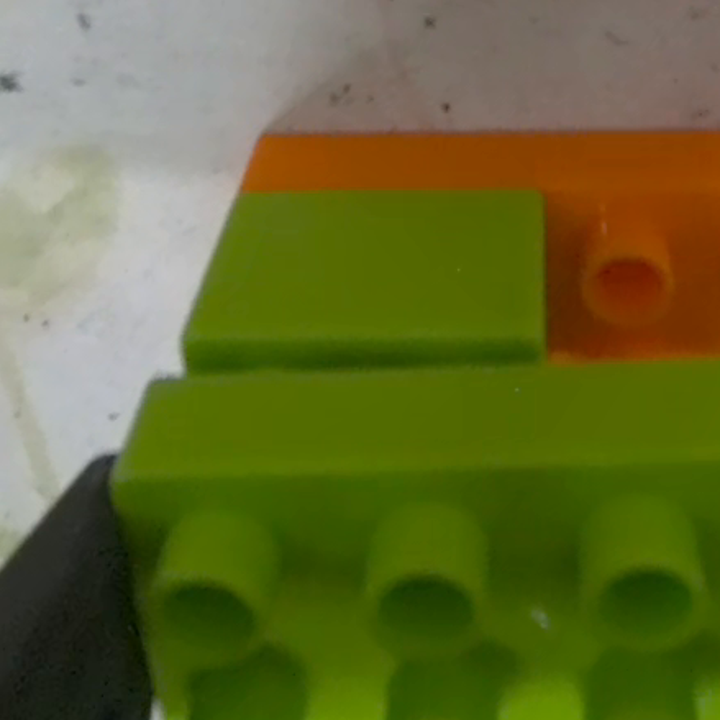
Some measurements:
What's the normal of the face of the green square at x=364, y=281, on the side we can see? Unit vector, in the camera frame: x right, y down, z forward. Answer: x=-0.07, y=-0.72, z=-0.69
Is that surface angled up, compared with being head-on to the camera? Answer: yes
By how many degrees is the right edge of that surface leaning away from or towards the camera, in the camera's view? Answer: towards the camera by 6°
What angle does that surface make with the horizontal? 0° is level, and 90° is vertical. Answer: 90°
